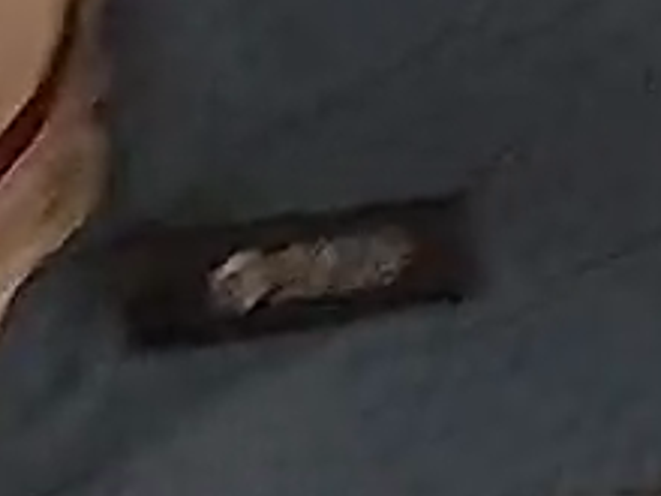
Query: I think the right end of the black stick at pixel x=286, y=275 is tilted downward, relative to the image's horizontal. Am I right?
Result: no
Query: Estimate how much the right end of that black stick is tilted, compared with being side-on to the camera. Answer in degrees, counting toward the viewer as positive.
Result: -7
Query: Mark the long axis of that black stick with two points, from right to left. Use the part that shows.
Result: x=475, y=245 and x=99, y=305
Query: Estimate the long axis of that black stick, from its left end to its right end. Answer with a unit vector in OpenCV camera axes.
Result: (0.98, -0.14, 0.14)
